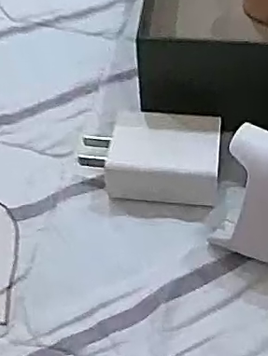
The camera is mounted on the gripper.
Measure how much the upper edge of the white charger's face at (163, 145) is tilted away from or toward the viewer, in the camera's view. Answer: Away from the viewer by 42°.
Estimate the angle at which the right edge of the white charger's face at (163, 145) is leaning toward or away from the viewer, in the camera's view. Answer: Toward the viewer by 1°.
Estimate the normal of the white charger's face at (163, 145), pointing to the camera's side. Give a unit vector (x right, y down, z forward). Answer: (-0.06, -0.63, -0.77)
